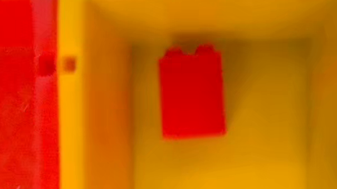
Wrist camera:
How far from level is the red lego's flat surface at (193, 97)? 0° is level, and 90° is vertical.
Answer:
4 degrees.
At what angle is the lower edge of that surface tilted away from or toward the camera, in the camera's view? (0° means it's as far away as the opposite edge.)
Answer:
Toward by 7 degrees.
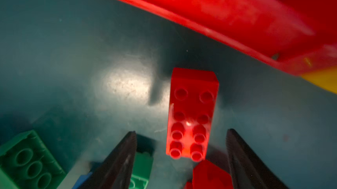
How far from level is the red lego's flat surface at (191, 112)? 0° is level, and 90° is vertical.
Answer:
3 degrees.
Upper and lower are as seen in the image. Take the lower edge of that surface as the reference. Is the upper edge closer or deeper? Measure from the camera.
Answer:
Closer.
